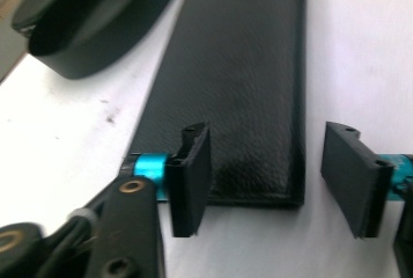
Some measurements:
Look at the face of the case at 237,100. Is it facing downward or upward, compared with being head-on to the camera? up
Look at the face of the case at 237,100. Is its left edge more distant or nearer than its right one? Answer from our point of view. more distant
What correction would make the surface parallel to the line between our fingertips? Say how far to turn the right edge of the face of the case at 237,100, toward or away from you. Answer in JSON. {"turn": "away", "degrees": 20}
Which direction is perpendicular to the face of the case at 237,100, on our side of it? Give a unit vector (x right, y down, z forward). [-0.46, -0.45, -0.76]
